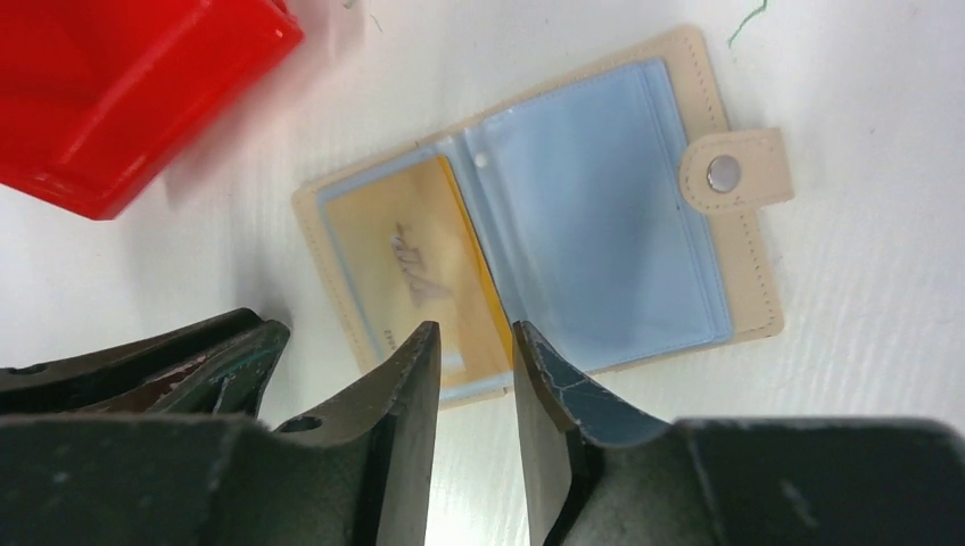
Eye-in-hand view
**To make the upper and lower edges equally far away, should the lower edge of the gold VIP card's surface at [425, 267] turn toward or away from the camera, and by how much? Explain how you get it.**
Normal (right, down, forward): x=-0.30, y=0.17, z=-0.94
Result: Turn it 10° toward the camera.

